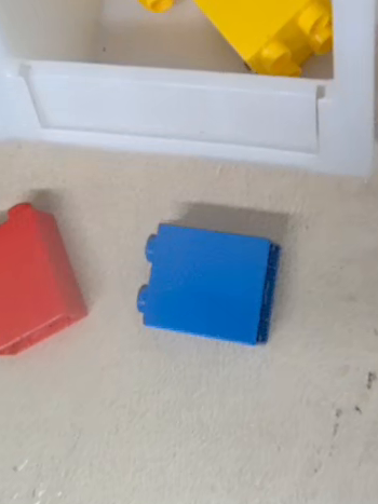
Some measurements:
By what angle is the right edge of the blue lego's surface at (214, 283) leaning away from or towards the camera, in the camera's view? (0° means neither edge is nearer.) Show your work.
Normal (right, down, forward): [-0.34, -0.11, -0.93]
Result: 18° towards
